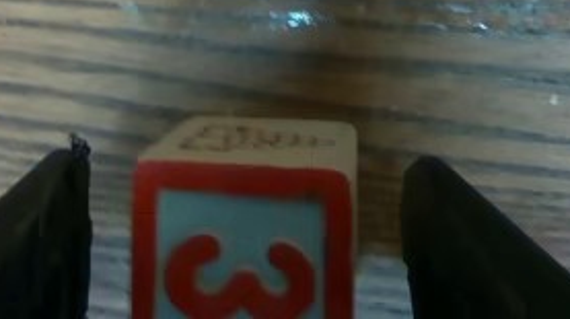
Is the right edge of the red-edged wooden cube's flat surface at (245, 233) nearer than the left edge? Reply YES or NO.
YES
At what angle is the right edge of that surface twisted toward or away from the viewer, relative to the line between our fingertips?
8° toward
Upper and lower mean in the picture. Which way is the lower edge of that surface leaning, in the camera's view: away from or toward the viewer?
Away
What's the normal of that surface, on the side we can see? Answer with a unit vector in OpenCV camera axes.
x=-0.11, y=0.22, z=-0.97
